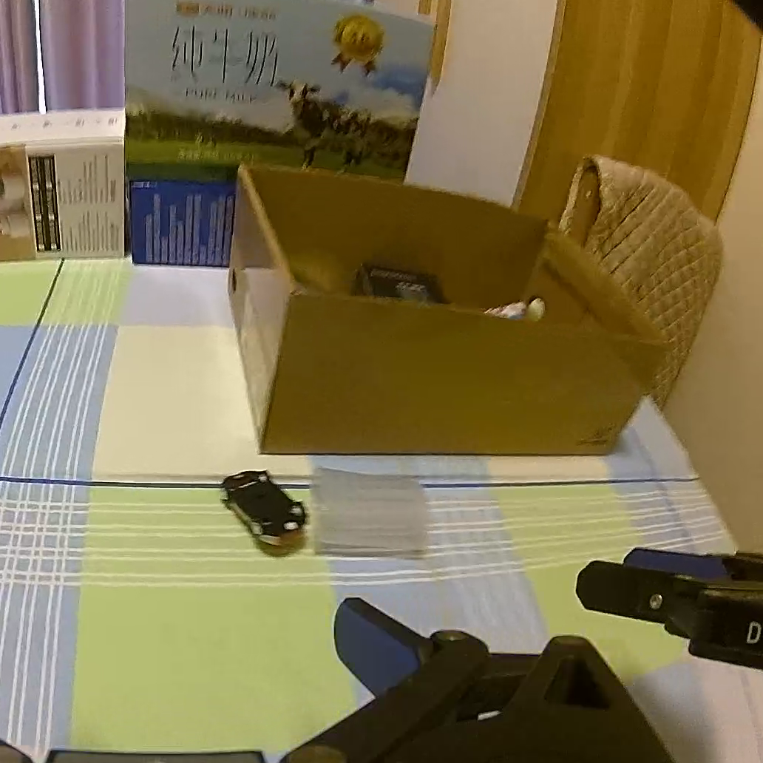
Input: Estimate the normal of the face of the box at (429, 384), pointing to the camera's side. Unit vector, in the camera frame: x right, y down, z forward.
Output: [0.28, 0.67, -0.69]
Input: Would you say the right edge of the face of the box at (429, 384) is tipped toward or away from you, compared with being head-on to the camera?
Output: Away
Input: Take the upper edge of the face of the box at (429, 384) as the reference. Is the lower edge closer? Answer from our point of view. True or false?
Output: False
